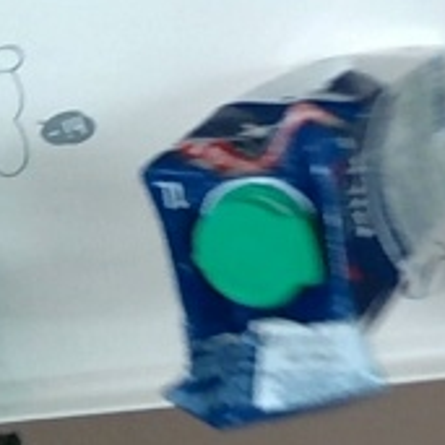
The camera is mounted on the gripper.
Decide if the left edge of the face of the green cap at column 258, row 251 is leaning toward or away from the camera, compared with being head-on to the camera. Away
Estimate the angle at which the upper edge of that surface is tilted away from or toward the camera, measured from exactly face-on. 18 deg toward
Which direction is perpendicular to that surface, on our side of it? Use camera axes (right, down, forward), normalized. [-0.28, 0.28, -0.92]
